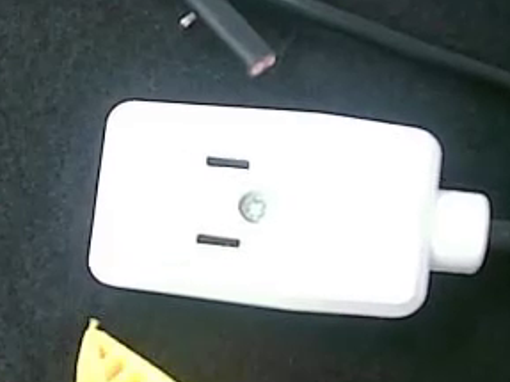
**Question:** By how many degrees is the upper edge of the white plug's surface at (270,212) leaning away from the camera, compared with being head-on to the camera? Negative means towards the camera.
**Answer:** 9

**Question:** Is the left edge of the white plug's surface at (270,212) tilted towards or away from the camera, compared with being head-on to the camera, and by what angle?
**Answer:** 1° towards

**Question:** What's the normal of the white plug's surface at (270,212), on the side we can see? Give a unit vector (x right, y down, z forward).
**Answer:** x=-0.01, y=-0.18, z=-0.98

